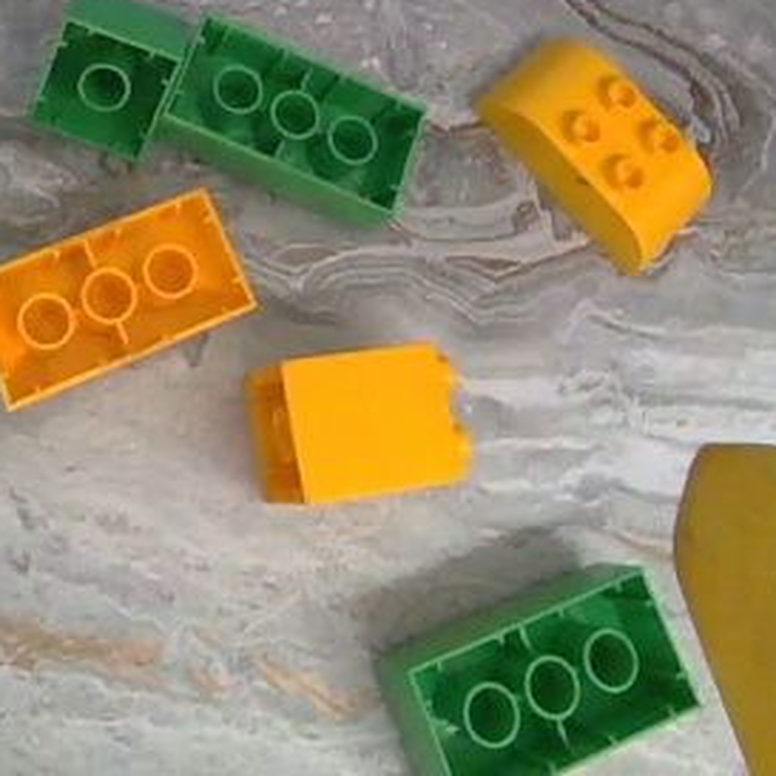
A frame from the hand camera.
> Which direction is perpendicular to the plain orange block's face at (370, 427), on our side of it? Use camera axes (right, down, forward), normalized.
[0.36, -0.09, -0.93]
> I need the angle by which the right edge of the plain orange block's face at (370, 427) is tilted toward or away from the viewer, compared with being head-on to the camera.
Away by 20°
